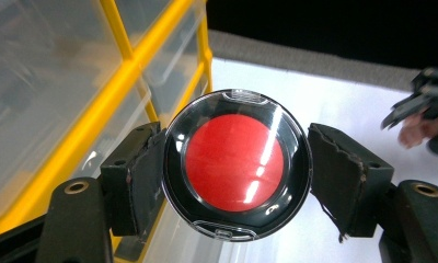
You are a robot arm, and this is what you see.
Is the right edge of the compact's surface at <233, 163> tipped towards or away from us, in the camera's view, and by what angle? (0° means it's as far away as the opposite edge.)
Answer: 6 degrees away
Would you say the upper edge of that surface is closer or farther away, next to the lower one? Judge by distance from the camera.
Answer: farther away
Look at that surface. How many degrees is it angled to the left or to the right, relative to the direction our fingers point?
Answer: 1 degree right
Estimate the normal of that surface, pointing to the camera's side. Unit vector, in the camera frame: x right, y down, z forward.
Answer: [0.04, -0.30, -0.95]
